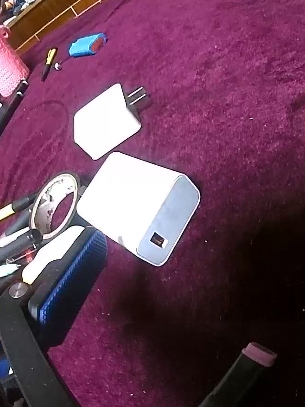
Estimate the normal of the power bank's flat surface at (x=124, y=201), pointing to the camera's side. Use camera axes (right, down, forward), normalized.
(-0.54, -0.40, -0.74)
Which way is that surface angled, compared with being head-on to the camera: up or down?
Up.
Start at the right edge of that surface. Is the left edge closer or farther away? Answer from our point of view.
Farther away.
